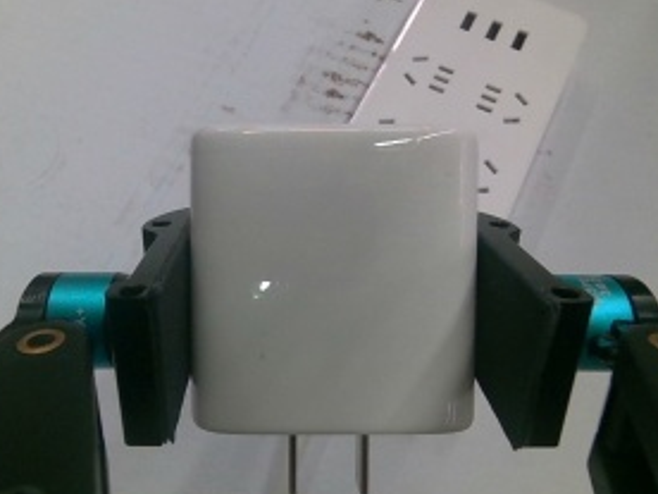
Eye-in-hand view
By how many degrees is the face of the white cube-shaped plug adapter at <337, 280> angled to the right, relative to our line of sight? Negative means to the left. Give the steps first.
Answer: Normal (right, down, forward): (0.08, 0.05, -1.00)
Result: 5
